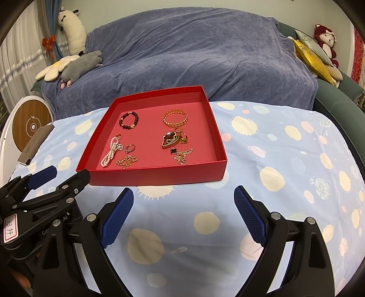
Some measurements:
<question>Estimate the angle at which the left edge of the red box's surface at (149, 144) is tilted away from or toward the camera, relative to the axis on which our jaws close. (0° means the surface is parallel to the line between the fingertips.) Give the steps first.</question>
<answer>Normal (right, down, forward): [-0.09, -0.66, -0.75]
Line between the fingertips: [1.00, 0.00, 0.00]
Result: 5° away</answer>
